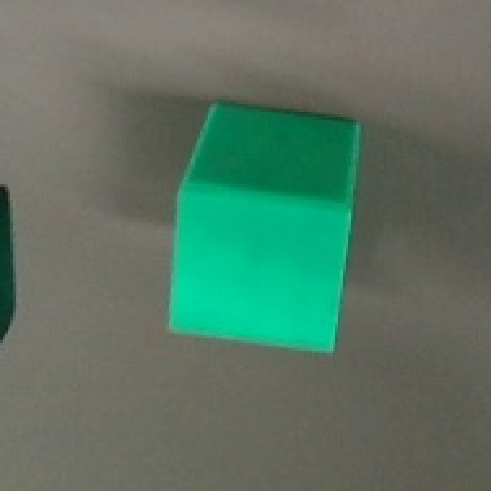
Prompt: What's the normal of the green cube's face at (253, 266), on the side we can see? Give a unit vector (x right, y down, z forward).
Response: x=-0.15, y=0.50, z=-0.85

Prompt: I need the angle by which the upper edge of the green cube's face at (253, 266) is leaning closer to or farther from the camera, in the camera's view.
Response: 31 degrees closer

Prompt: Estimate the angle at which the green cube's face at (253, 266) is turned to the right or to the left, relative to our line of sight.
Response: 9 degrees left

